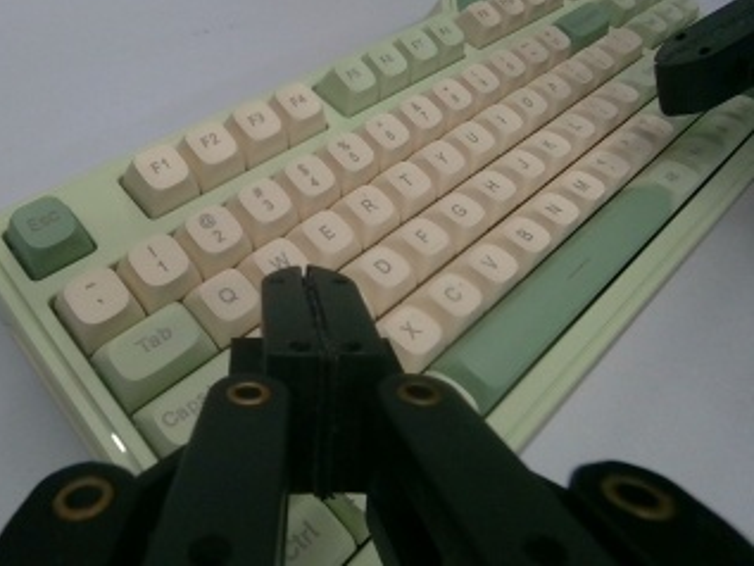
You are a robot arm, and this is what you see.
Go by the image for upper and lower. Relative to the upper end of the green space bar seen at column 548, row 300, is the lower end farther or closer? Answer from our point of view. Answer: Closer.
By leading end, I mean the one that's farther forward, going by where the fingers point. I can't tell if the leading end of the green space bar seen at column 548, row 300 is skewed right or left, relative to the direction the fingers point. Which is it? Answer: Right.
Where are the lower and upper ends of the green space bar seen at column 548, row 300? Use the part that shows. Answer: column 453, row 396 and column 659, row 186
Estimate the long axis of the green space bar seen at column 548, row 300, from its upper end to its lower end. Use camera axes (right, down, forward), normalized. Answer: [-0.63, 0.50, -0.59]
